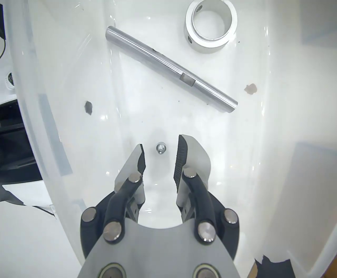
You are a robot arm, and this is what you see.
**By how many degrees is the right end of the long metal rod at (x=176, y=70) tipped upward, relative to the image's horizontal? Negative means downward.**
-30

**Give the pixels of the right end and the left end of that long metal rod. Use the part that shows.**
(x=236, y=107) and (x=106, y=31)

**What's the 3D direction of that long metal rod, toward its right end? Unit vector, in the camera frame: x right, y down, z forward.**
x=0.87, y=0.48, z=0.12

